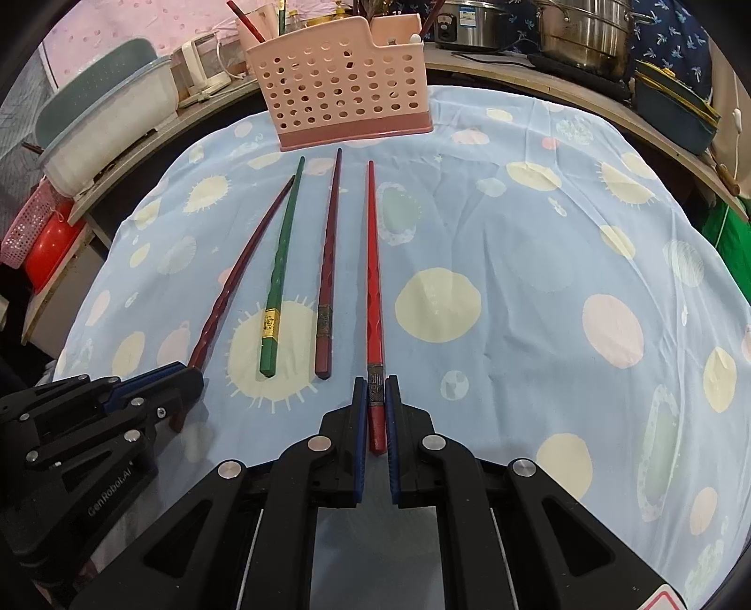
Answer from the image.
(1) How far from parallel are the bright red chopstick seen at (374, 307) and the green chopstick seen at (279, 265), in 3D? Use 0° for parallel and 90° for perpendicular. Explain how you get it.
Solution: Ends: upper (370, 160); lower (378, 454)
Axis, lower to upper (right, down, forward): (-0.02, -0.79, 0.62)
Other ends: upper (303, 156); lower (267, 377)
Other axis, lower to upper: (-0.10, -0.80, 0.59)
Result: 5 deg
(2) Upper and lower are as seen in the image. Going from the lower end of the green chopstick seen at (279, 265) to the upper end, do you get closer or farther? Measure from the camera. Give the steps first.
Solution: Ends: upper (303, 156); lower (267, 377)
Axis, lower to upper (right, down, forward): (-0.10, -0.80, 0.59)
Result: Farther
